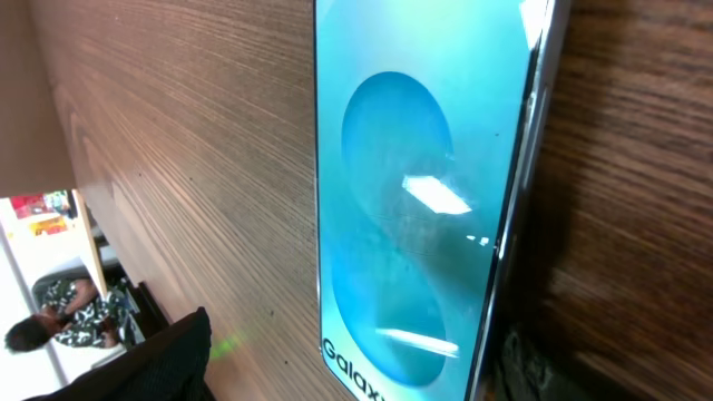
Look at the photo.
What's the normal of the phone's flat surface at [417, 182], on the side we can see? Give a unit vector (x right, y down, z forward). x=-0.71, y=0.26, z=-0.66
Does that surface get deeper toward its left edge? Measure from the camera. Yes.
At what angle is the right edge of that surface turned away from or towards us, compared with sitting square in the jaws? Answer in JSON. {"direction": "towards", "degrees": 45}
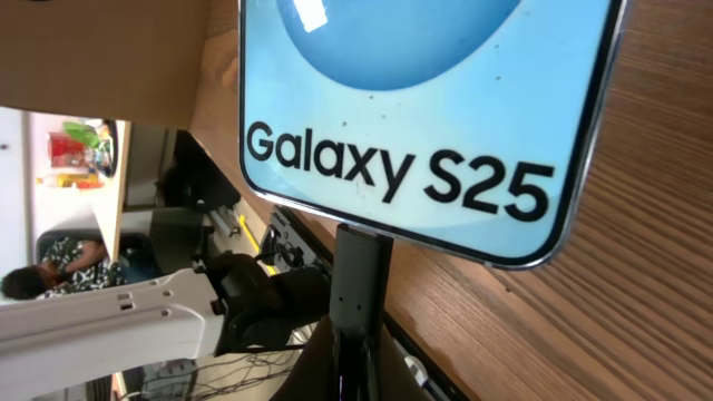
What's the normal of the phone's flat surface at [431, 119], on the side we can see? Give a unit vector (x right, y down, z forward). x=-0.54, y=0.18, z=-0.82
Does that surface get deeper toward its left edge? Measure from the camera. Yes.
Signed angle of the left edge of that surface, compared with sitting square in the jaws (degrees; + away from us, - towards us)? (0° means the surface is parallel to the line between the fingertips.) 33
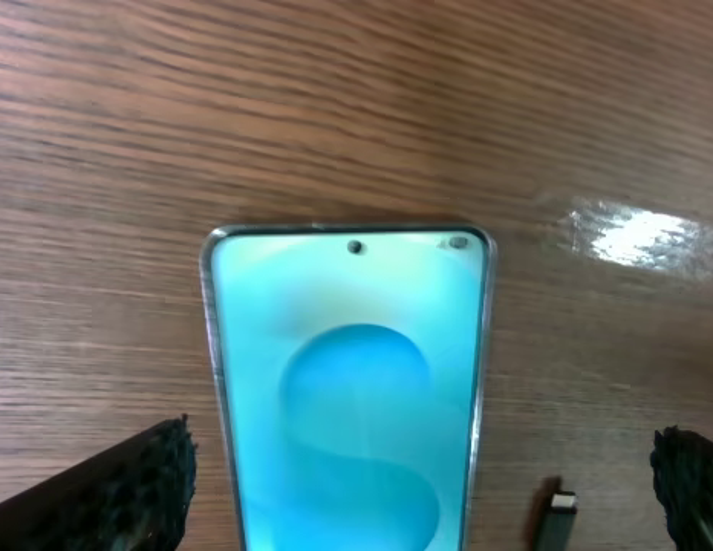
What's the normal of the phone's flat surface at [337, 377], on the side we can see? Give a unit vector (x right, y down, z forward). x=0.08, y=0.33, z=-0.94
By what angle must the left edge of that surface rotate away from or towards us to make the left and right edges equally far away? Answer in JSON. {"turn": "away", "degrees": 3}
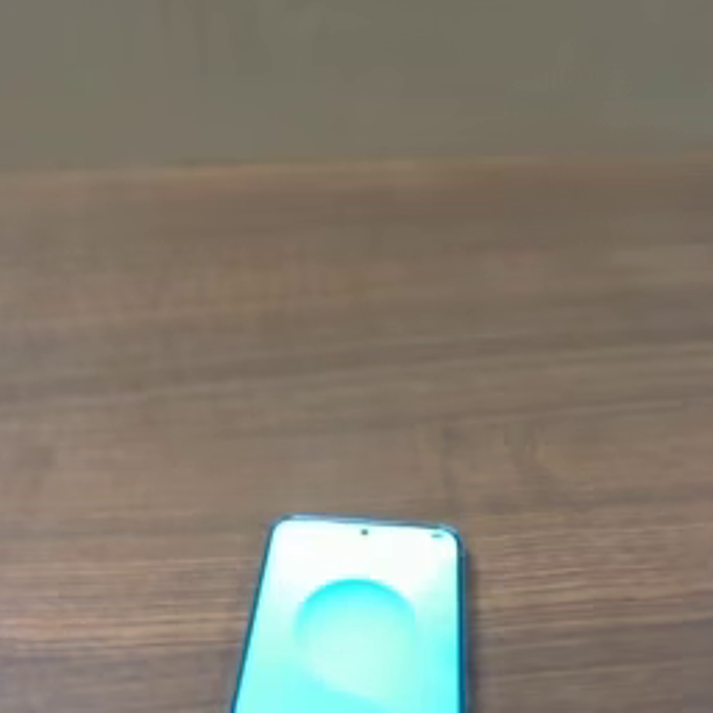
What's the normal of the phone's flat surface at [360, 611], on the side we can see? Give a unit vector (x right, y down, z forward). x=-0.03, y=-0.77, z=-0.64
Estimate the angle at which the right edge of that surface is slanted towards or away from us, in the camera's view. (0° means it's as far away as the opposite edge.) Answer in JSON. {"direction": "towards", "degrees": 2}
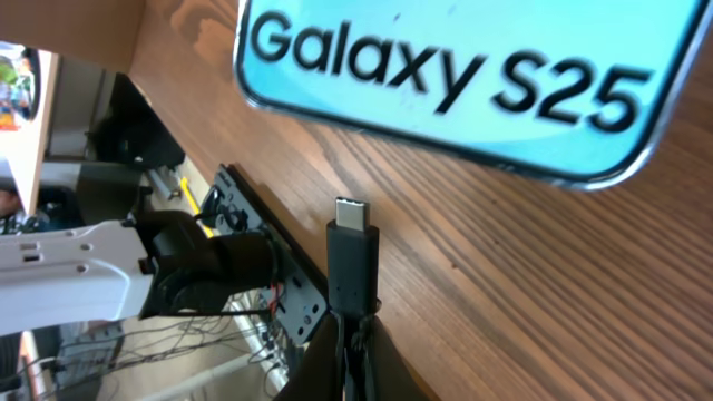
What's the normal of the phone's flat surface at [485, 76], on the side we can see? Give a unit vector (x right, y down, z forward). x=-0.35, y=0.17, z=-0.92
